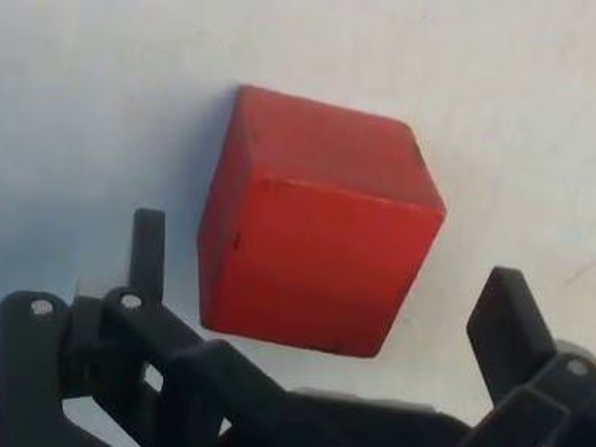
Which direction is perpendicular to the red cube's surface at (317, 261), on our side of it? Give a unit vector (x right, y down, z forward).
x=0.07, y=0.51, z=-0.86
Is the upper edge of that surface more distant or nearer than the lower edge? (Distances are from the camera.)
nearer
